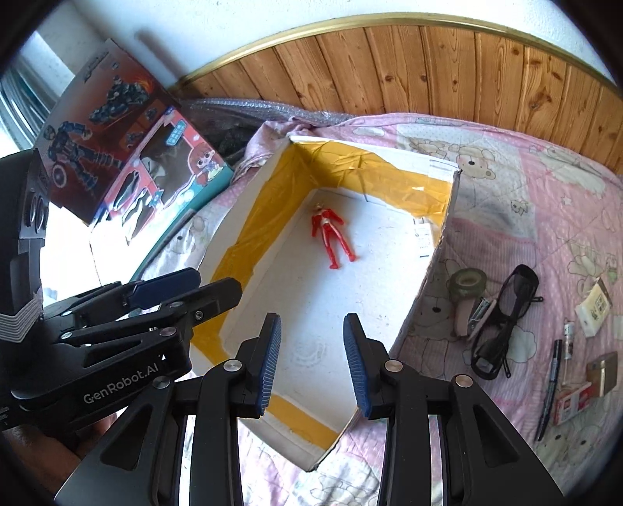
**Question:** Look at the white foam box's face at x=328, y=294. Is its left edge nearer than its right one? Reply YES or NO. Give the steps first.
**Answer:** Normal (right, down, forward): x=-0.33, y=-0.42, z=-0.85
Result: NO

